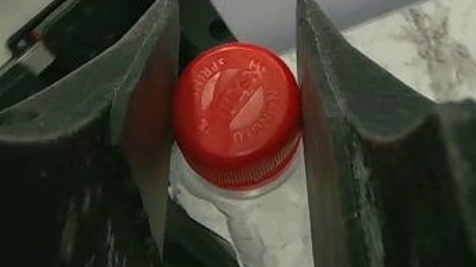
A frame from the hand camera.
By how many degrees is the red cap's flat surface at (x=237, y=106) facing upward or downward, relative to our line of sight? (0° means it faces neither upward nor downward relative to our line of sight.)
up by 18°
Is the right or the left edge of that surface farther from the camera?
left
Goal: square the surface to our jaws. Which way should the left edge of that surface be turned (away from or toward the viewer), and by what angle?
turn it toward the viewer by 11°
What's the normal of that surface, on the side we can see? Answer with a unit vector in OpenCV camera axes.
x=-0.25, y=-0.25, z=-0.94
